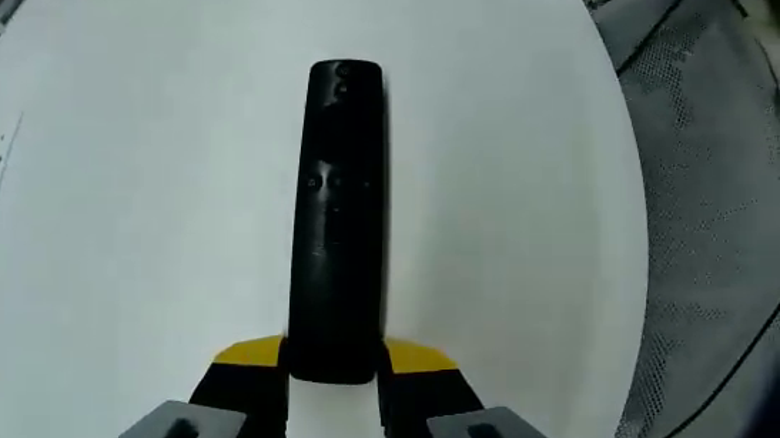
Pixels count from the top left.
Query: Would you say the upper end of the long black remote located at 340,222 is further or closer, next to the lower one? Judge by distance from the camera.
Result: Further.
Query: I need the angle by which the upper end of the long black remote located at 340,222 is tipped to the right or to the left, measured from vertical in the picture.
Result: 4° right.
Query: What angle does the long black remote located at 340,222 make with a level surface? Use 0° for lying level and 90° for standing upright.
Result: 1°.
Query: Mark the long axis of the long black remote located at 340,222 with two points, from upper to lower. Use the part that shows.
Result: 352,60 and 329,383
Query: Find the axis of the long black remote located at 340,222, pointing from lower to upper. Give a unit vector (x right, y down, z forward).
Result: (0.03, -0.98, 0.18)
